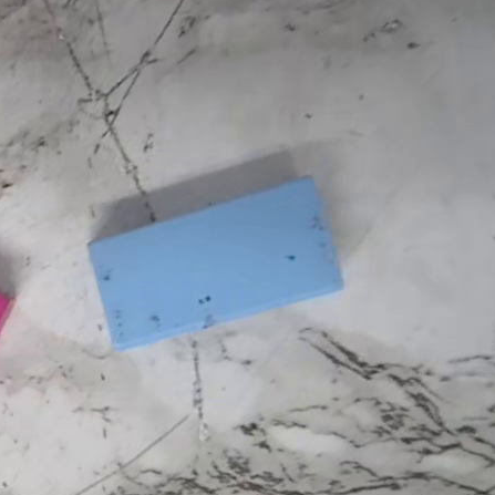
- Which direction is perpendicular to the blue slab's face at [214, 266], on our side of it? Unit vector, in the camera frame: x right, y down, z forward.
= [0.14, -0.06, -0.99]
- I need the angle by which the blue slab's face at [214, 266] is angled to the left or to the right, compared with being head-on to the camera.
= right by 6°
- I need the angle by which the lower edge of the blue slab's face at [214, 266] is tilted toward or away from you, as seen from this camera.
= toward by 2°
